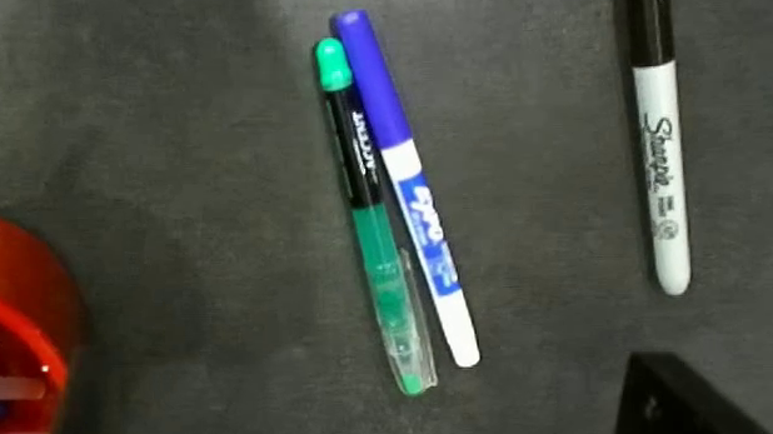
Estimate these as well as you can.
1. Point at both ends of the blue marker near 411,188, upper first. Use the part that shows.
351,9 and 471,366
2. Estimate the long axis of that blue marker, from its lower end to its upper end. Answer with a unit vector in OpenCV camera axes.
x=-0.31, y=-0.87, z=-0.38
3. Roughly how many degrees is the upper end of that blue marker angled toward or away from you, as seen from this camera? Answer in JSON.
{"direction": "toward", "degrees": 22}
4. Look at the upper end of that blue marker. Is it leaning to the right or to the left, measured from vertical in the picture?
left
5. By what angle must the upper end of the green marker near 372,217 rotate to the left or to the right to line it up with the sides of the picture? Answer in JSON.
{"turn": "right", "degrees": 15}
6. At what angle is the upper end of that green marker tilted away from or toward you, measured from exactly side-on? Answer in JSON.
{"direction": "toward", "degrees": 20}
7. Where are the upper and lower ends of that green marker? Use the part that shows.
325,38 and 419,394
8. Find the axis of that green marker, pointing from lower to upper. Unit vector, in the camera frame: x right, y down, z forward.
x=-0.24, y=-0.91, z=-0.33
